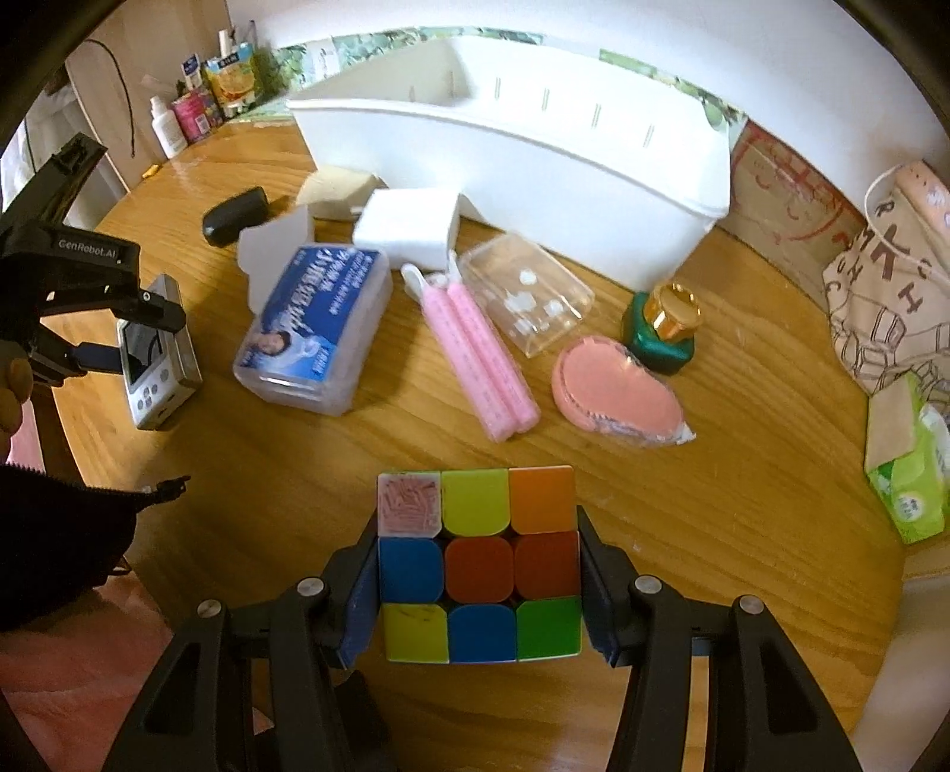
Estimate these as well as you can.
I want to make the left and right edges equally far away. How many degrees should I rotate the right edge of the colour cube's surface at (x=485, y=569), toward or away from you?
0°
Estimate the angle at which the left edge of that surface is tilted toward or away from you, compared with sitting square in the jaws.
1° away
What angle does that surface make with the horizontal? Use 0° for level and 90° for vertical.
3°
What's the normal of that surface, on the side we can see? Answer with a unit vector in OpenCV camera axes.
(-0.03, -0.38, -0.92)
